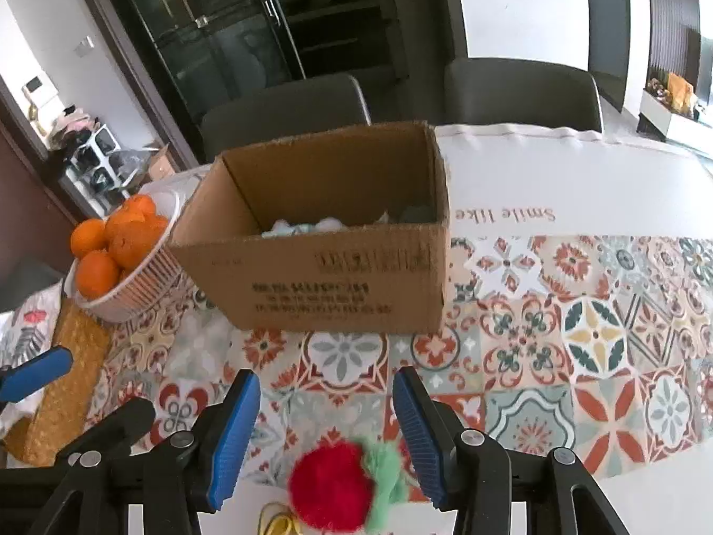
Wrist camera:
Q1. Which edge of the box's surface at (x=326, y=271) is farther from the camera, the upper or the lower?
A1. the lower edge

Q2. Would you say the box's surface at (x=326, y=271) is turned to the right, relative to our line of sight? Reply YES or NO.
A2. NO

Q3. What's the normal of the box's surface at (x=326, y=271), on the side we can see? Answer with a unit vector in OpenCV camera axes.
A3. x=-0.12, y=0.78, z=-0.61

